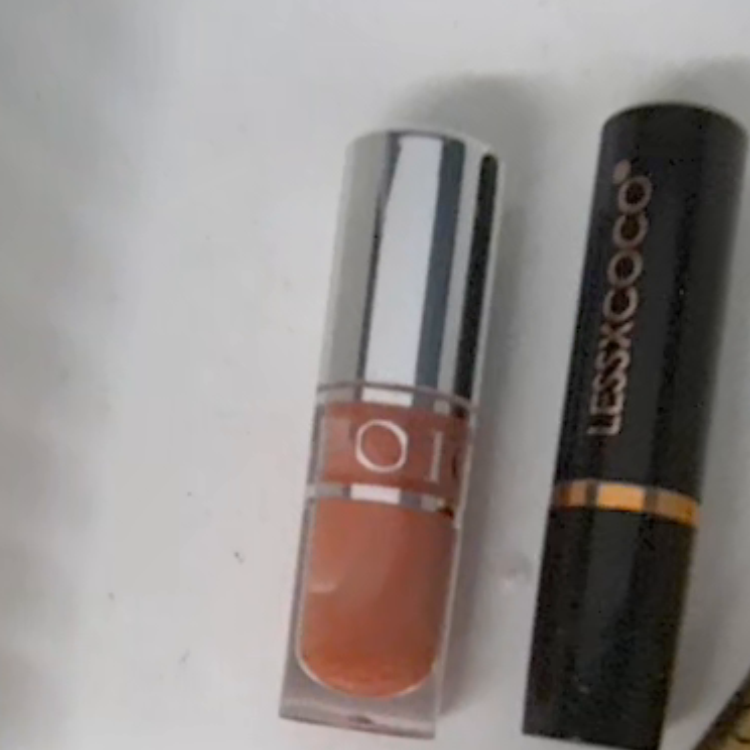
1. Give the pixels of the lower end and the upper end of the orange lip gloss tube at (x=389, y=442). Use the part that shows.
(x=354, y=729) and (x=427, y=131)
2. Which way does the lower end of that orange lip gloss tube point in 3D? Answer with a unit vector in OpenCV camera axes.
x=-0.13, y=0.98, z=-0.17
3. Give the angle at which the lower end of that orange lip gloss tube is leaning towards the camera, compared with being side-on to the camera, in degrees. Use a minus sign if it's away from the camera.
8
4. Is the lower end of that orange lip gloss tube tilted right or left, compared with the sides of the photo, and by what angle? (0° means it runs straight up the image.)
Left by 7°
